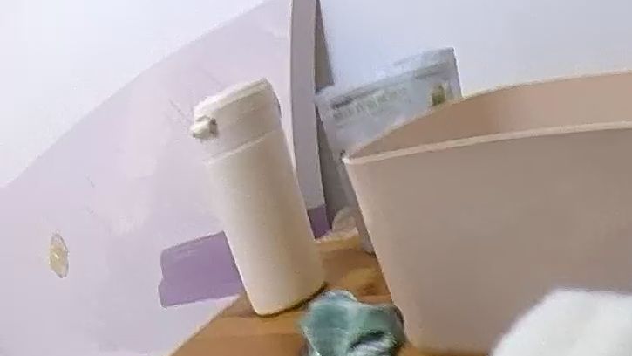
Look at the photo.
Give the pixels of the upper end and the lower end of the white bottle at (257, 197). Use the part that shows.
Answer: (227, 89) and (294, 305)
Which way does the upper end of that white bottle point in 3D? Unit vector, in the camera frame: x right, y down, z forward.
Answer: [-0.32, -0.93, -0.18]
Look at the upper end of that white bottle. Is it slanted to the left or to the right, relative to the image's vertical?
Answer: To the left.
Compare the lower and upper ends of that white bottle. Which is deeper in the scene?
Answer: The lower end.
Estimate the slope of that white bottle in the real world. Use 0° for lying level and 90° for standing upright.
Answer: 88 deg.
